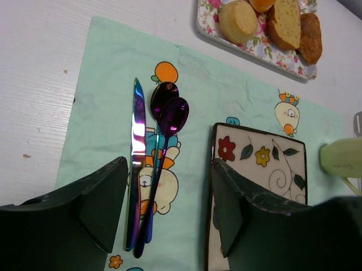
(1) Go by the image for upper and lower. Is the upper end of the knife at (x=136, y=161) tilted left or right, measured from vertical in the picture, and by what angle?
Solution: 3° right.
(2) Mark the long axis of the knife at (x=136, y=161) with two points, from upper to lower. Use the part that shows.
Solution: (x=141, y=78) and (x=132, y=250)
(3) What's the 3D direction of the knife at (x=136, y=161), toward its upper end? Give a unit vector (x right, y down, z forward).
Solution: (0.02, -0.99, 0.15)
